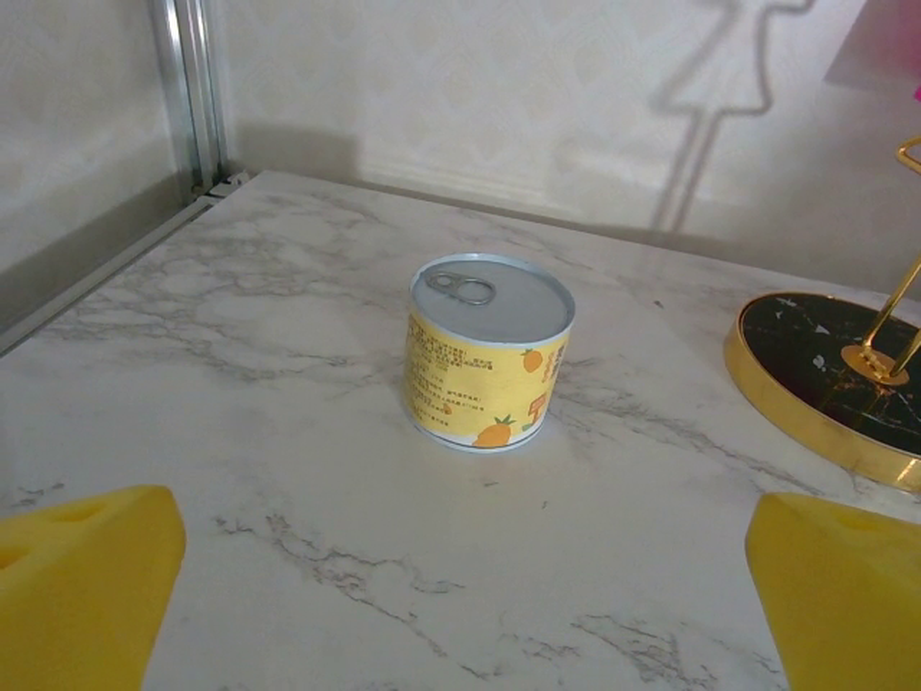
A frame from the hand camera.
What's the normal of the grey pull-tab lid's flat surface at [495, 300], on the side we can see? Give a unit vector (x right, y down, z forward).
[0.12, -0.79, -0.60]

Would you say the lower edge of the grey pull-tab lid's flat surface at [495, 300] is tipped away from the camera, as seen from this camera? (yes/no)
No.

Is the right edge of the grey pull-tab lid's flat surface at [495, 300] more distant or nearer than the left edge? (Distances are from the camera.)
More distant.

